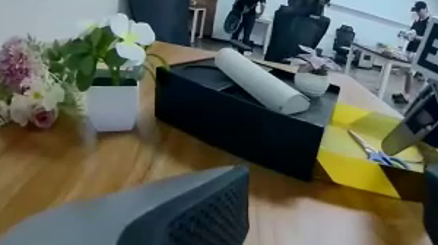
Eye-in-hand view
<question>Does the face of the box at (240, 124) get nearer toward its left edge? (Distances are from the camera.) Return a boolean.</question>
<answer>false</answer>
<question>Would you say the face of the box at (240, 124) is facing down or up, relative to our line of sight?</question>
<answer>down</answer>
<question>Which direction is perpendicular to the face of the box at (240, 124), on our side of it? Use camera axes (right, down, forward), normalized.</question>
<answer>x=-0.57, y=0.35, z=-0.75</answer>
